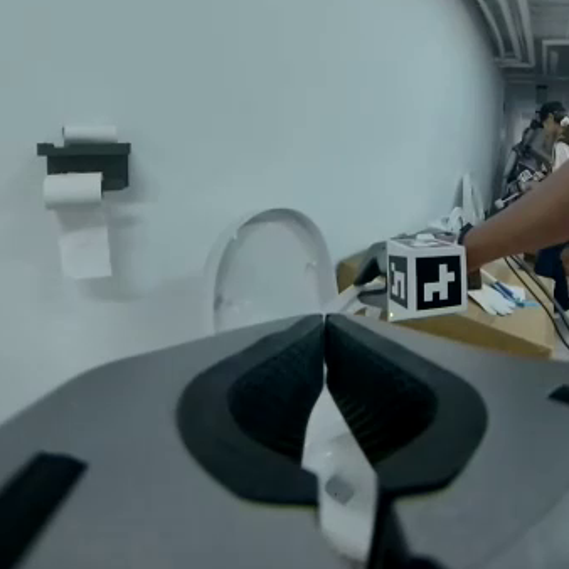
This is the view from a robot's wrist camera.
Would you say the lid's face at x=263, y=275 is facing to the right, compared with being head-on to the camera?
yes
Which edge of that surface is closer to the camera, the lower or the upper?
upper
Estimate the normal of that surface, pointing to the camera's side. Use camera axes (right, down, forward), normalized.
x=0.65, y=0.25, z=-0.72
